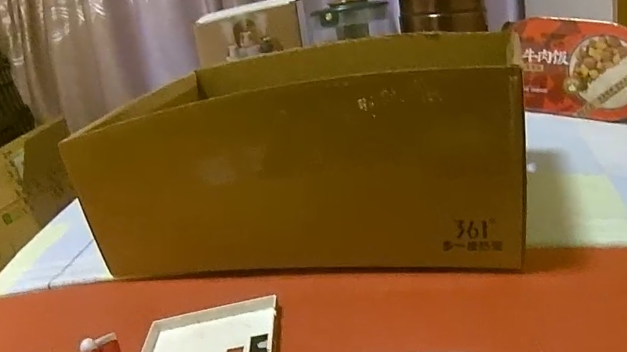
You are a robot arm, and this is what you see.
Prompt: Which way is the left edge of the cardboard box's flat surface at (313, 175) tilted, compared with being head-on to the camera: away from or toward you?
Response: Away

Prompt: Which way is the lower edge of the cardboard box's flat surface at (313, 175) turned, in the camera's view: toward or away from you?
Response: Away

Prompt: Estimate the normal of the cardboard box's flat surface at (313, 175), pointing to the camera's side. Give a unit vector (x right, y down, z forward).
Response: x=-0.32, y=0.42, z=-0.85

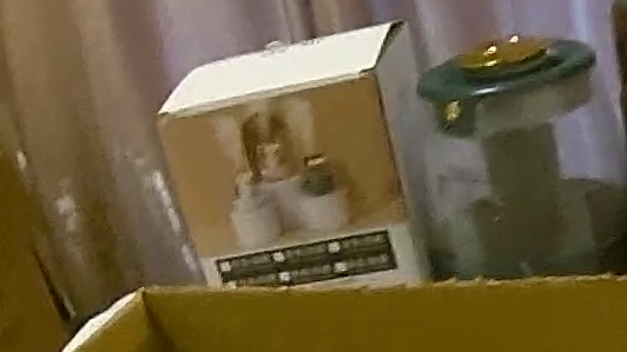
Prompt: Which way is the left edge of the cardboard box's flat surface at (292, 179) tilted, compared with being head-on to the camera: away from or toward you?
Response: Away

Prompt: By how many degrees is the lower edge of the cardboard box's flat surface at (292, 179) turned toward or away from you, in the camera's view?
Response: 21° away

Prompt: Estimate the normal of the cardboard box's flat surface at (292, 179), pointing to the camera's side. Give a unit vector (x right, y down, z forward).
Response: x=-0.22, y=0.35, z=-0.91

